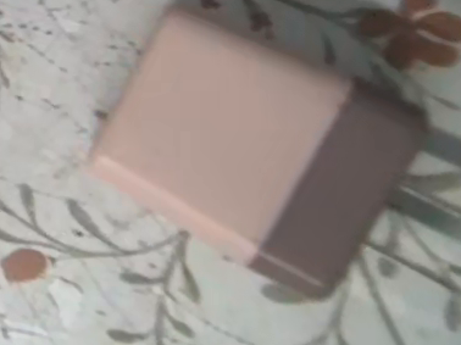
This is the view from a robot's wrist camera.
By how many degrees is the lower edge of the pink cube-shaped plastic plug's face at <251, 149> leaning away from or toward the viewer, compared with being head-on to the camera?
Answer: Away by 6 degrees.
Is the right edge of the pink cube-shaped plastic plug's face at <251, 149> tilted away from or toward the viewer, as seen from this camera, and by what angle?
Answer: Away by 3 degrees.
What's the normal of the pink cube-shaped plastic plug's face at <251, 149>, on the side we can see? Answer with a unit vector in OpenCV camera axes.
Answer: (0.03, 0.13, -0.99)
